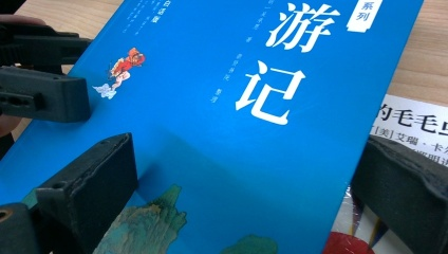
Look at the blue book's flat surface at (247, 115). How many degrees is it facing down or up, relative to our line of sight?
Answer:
Up by 27 degrees.
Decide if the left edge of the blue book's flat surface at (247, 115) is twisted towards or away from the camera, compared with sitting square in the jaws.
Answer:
Away.
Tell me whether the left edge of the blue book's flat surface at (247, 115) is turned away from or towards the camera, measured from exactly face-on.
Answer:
Away.
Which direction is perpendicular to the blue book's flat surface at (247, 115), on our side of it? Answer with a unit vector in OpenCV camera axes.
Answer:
x=-0.35, y=-0.40, z=-0.85
